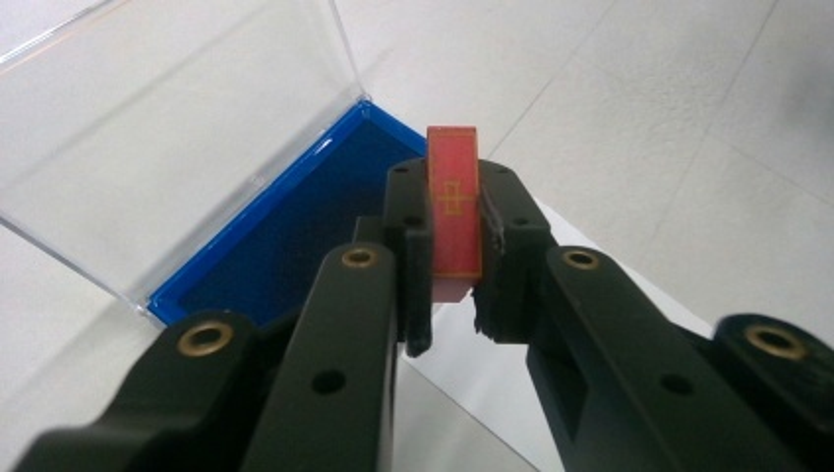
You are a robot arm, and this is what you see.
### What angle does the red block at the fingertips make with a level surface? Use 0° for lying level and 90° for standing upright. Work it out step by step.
Ends: upper <449, 125>; lower <463, 299>
Axis, lower to upper (right, down, forward): [-0.06, -0.98, 0.18]
Up: [0.11, -0.41, -0.90]
Result: 14°

